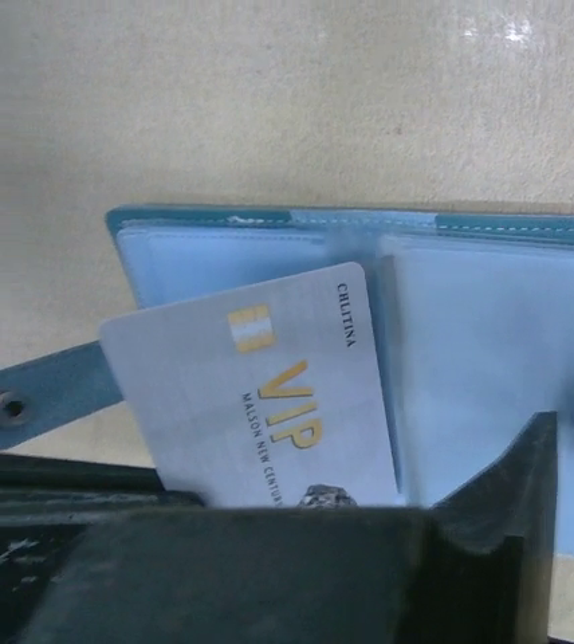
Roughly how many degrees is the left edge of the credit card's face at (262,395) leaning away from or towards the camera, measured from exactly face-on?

21° towards the camera.

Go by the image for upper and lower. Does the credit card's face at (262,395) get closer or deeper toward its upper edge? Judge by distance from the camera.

Closer.

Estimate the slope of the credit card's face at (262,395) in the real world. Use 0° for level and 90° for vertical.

56°.

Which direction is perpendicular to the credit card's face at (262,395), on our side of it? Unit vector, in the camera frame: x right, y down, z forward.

[0.34, 0.31, -0.89]

